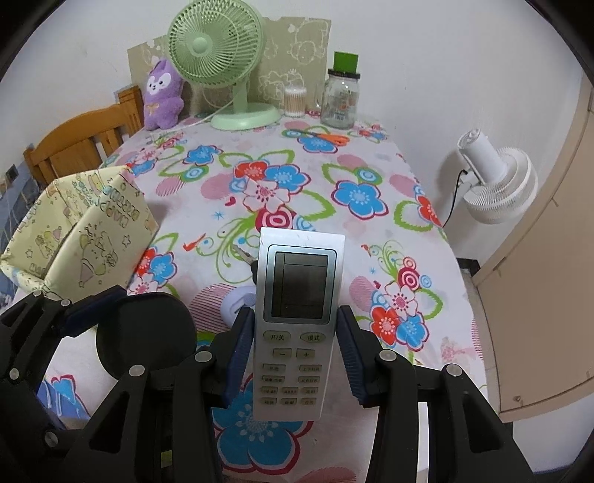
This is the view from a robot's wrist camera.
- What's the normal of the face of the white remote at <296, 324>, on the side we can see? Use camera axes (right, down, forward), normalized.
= (0.09, 0.02, -1.00)
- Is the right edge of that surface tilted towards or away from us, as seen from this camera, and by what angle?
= 5 deg away from us
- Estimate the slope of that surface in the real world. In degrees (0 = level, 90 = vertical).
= 42 deg
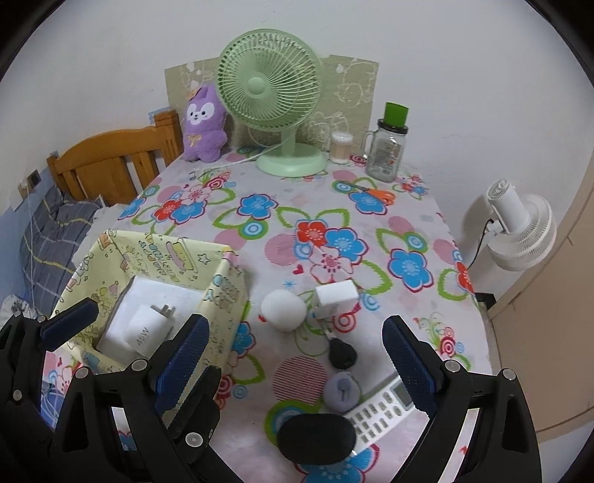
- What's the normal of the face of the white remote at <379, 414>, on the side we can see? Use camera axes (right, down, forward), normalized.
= (0.04, -0.70, -0.71)
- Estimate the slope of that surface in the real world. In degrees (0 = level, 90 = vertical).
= 1 deg
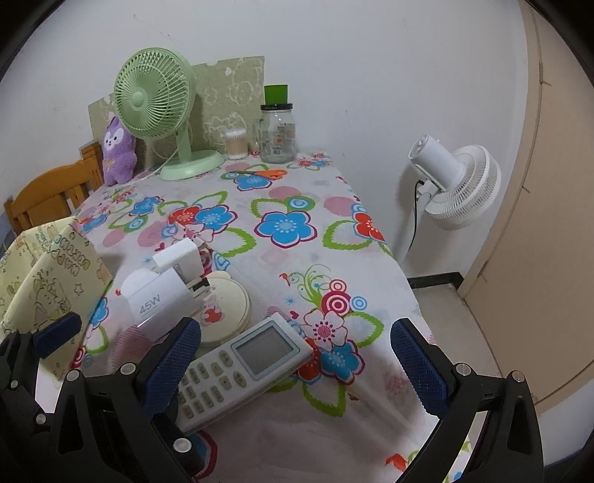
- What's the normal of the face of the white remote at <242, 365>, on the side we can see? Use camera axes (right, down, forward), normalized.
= (0.01, -0.80, -0.61)
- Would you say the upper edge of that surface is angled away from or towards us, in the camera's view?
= away from us
